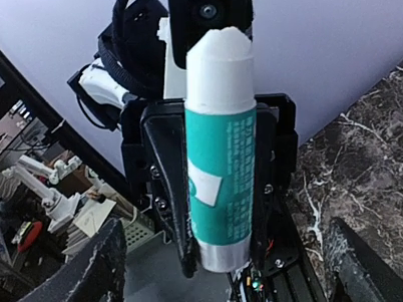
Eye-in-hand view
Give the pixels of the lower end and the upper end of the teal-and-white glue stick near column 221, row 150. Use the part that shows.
column 225, row 272 and column 217, row 27
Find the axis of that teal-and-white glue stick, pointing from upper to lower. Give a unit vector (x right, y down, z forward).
[0.05, 0.90, 0.44]
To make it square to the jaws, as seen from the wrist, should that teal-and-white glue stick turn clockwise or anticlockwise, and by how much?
Turn it clockwise by 1 degree.
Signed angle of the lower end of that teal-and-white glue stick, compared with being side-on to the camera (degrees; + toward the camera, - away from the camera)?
-30
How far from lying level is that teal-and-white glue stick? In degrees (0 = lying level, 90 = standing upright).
52 degrees.
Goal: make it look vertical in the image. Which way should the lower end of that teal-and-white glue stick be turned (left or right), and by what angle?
Turn it left by 2 degrees.
